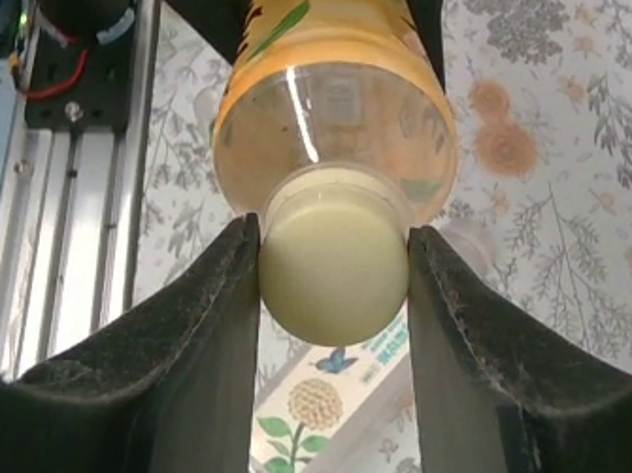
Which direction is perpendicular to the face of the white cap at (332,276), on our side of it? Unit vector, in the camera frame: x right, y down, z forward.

[-0.04, 0.35, -0.94]

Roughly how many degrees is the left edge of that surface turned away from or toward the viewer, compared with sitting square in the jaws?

0 deg

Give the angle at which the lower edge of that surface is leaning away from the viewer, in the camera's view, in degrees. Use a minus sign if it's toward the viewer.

23

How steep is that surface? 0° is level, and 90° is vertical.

42 deg

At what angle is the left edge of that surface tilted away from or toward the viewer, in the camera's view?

away from the viewer by 1 deg

